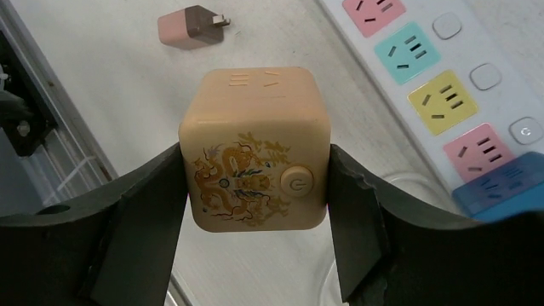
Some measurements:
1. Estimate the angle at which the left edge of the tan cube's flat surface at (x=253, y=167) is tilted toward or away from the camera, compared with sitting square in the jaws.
toward the camera by 4°
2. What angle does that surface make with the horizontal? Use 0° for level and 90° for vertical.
29°
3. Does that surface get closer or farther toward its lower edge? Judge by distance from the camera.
farther
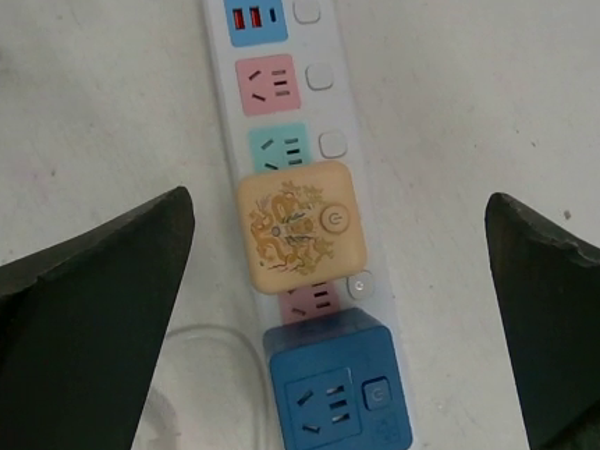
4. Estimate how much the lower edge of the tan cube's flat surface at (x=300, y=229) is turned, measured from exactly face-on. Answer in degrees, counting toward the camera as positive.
0
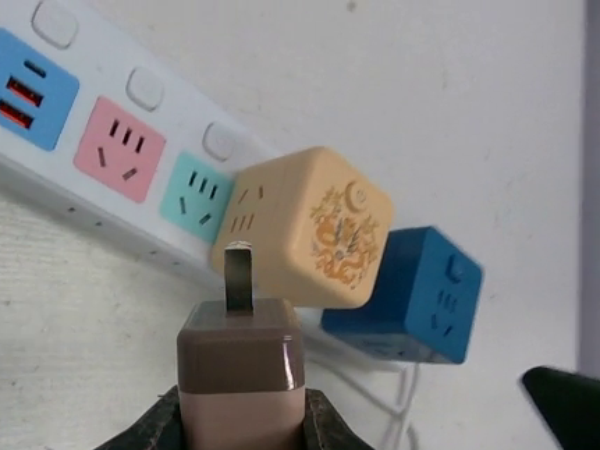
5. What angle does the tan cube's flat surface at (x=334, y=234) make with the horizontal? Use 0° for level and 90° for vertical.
3°
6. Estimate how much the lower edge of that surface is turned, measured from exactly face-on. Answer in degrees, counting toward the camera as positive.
6
